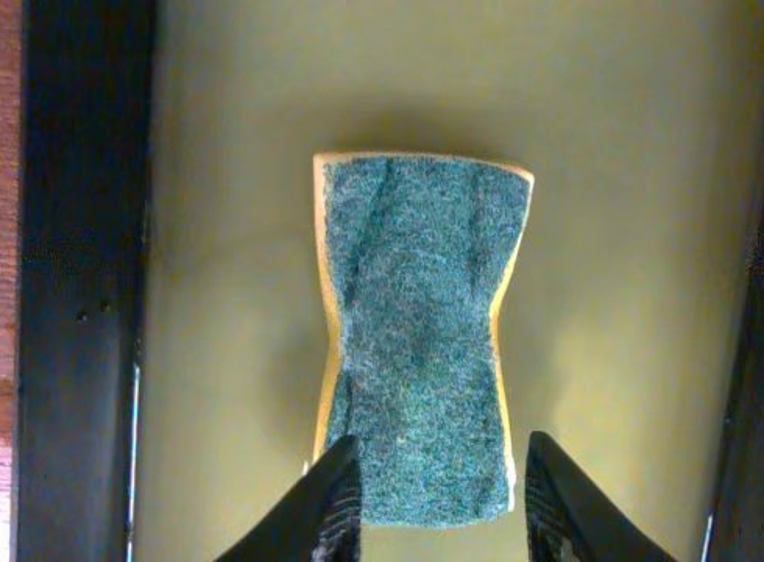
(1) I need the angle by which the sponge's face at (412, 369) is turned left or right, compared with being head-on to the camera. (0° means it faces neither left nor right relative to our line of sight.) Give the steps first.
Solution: Normal (right, down, forward): [0.00, 0.08, -1.00]
Result: Right by 4 degrees
